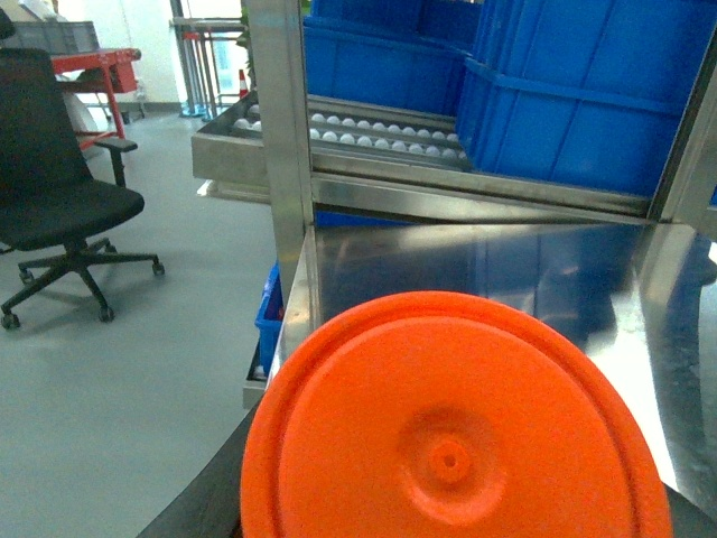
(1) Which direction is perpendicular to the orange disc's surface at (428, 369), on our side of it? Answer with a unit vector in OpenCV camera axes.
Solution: x=-0.08, y=-0.16, z=-0.98
